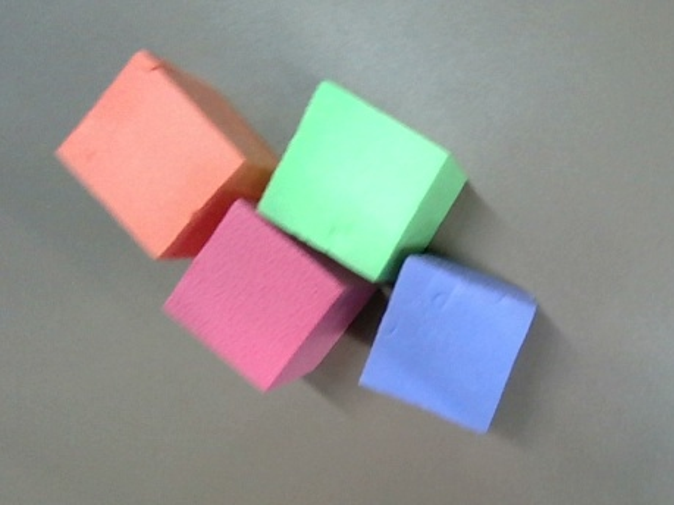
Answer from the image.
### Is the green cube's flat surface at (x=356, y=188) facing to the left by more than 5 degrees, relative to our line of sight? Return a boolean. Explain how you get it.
Normal (right, down, forward): (-0.29, 0.00, -0.96)
Result: True

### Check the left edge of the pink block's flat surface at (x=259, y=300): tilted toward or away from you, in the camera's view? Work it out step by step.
Normal (right, down, forward): (-0.32, -0.01, -0.95)
Result: Away from me.

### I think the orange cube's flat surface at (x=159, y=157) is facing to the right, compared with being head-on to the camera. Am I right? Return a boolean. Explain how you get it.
Normal (right, down, forward): (-0.30, -0.03, -0.95)
Result: False

